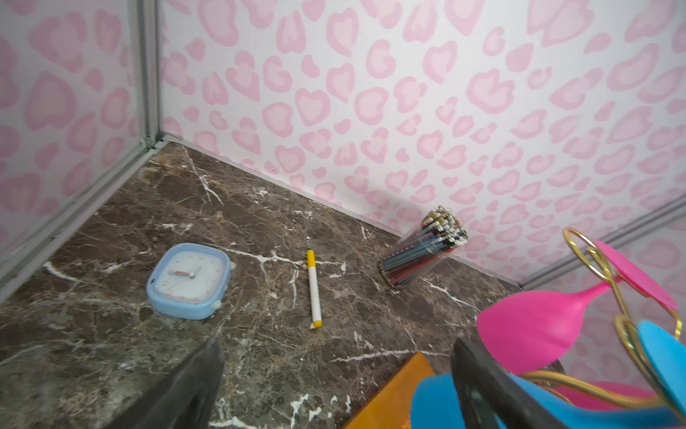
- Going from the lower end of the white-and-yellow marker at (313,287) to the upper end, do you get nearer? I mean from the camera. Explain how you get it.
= Ends: upper (309,249); lower (317,327)
Axis, lower to upper (right, down, forward): x=-0.18, y=-0.76, z=0.63
Result: nope
